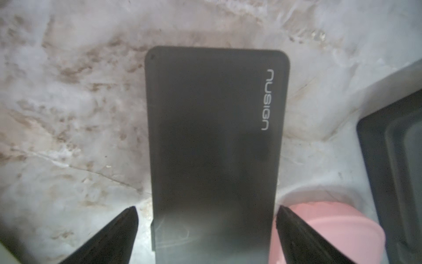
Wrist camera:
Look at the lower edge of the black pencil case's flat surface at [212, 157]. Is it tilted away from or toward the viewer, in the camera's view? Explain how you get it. Normal (right, down, forward): (0.07, 0.20, -0.98)
Result: Away
